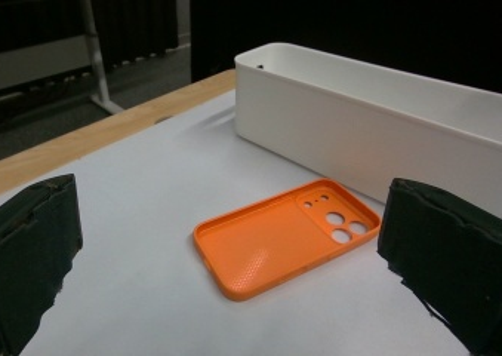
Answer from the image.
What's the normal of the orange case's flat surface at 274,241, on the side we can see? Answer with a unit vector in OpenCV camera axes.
(0.10, -0.77, -0.63)
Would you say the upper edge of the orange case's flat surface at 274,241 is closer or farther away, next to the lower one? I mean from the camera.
farther away
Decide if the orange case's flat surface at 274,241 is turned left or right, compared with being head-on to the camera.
right
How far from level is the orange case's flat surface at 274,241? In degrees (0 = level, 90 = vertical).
1°
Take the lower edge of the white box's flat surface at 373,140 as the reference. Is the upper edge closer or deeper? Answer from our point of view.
closer
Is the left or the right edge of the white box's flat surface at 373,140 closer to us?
right
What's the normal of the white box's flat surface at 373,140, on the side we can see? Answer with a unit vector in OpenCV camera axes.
(-0.60, 0.49, -0.63)
